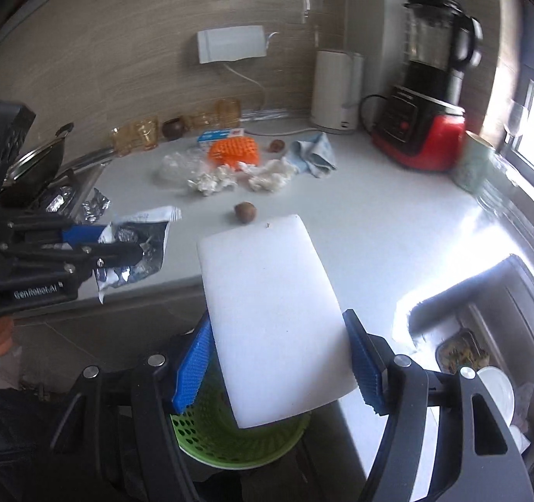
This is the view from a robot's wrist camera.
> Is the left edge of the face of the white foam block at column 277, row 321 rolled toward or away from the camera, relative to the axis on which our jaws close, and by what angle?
1 deg toward the camera
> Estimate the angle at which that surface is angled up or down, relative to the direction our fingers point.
44 deg up
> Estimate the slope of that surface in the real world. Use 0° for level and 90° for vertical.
11 deg
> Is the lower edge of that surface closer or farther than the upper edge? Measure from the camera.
Closer
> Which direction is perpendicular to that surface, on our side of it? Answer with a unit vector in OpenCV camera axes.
(-0.03, -0.51, -0.86)
